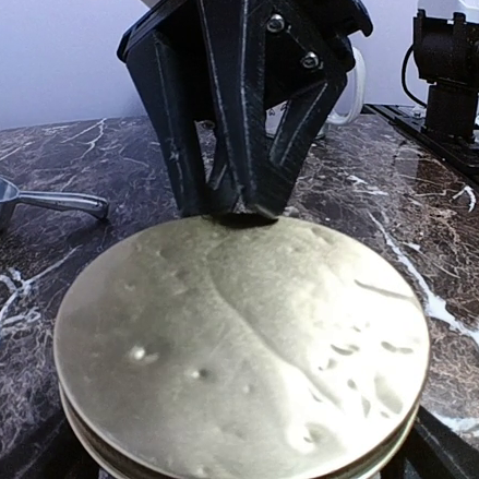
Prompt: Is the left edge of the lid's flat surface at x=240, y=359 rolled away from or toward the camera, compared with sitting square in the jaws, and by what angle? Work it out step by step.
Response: Normal (right, down, forward): [0.00, -0.80, -0.60]
Line between the fingertips: [1.00, -0.02, 0.01]
Result: 1° toward the camera.

